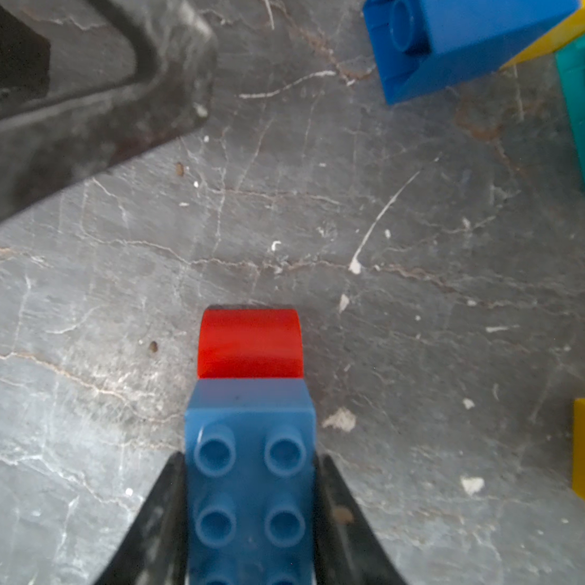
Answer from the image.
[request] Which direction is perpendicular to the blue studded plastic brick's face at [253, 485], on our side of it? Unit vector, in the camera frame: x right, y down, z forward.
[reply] (0.07, 0.03, -1.00)
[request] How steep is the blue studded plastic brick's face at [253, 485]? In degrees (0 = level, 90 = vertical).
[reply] 5 degrees.
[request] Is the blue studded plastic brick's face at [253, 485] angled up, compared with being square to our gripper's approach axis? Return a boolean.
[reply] True
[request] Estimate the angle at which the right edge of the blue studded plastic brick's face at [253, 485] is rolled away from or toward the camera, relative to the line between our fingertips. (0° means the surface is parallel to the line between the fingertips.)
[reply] 1 degree toward the camera.
